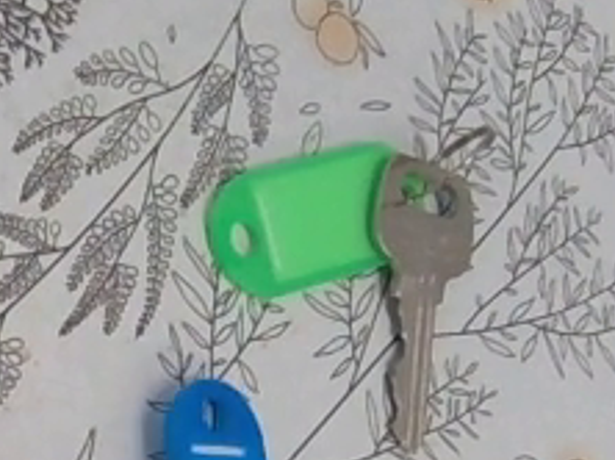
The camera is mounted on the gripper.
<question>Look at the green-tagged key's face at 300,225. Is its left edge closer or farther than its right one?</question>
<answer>Closer</answer>
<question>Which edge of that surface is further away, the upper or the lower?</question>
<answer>The upper edge</answer>
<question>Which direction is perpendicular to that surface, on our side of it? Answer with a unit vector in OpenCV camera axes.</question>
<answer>[0.64, -0.24, -0.73]</answer>
